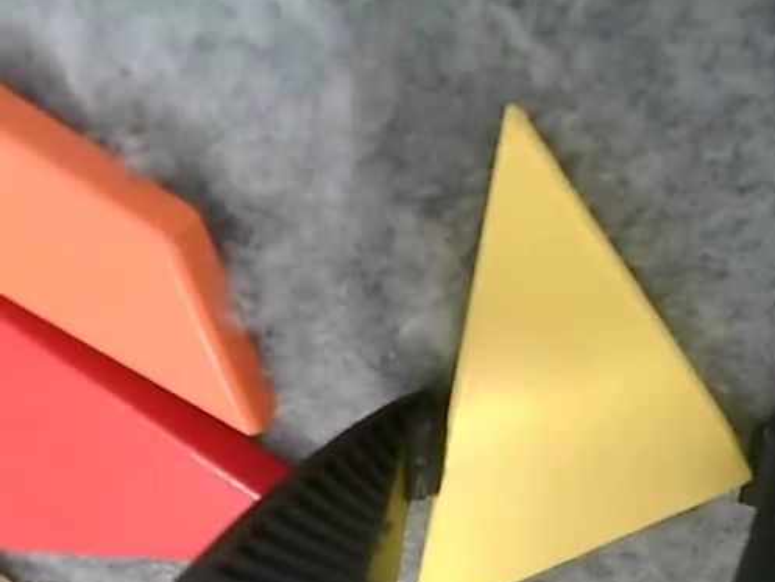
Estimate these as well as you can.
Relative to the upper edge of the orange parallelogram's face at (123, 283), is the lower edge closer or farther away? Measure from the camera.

farther away

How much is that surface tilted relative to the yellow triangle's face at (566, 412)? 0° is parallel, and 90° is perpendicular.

6 deg

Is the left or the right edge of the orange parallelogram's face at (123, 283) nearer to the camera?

right

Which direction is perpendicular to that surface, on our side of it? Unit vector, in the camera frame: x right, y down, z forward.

[-0.26, 0.54, -0.80]

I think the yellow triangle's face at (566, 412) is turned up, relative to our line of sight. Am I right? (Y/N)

N

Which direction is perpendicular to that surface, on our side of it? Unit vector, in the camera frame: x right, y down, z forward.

[-0.20, 0.48, -0.85]

